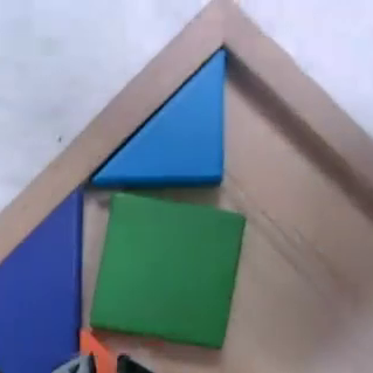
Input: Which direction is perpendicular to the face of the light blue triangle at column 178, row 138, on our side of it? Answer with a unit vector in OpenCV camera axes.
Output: [0.08, -0.27, -0.96]
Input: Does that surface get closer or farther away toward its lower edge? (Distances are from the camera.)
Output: Closer
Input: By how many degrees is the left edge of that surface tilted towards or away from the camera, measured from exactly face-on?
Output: 4 degrees towards
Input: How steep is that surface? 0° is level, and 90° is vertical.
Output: 2 degrees
